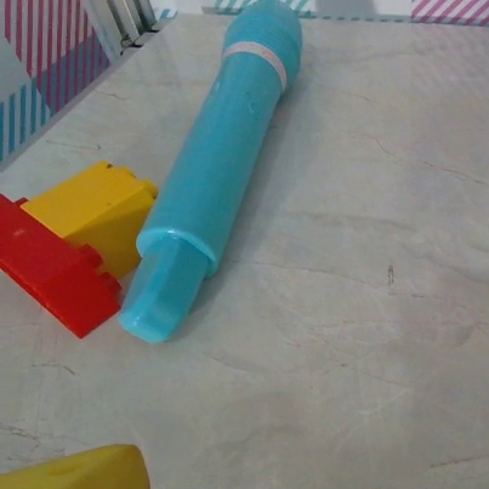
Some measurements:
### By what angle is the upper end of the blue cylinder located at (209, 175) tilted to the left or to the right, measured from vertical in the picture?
23 deg right

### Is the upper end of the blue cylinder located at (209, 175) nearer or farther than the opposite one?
farther

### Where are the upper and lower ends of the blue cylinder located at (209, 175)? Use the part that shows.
(282, 3) and (142, 339)

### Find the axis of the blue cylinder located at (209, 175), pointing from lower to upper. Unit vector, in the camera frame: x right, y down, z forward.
[0.24, -0.76, 0.61]

